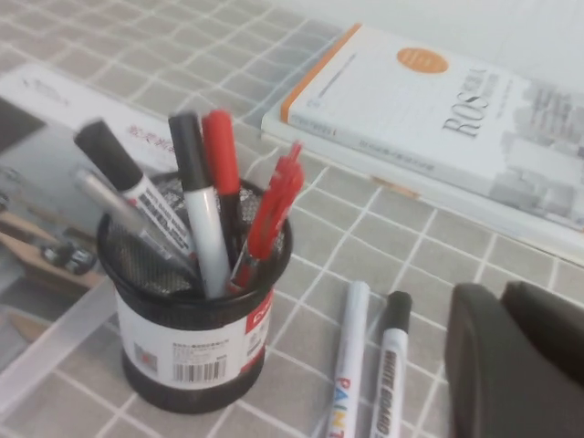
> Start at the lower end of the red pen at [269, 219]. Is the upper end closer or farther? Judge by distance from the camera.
Closer.
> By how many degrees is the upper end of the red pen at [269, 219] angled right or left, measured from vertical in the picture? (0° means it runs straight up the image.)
25° right.
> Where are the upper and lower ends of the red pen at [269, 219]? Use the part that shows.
[303, 145] and [236, 292]
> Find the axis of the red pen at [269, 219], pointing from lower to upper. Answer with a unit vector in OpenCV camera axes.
(0.41, -0.88, -0.26)
